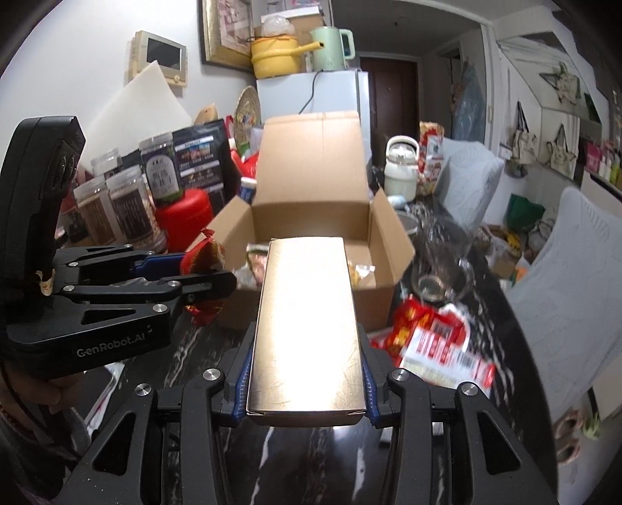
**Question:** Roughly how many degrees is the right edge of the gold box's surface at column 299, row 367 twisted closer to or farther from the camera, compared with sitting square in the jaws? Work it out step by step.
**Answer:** Normal (right, down, forward): x=-0.01, y=-0.78, z=-0.62
Line between the fingertips: x=1.00, y=0.00, z=0.02
Result: Closer by 1°

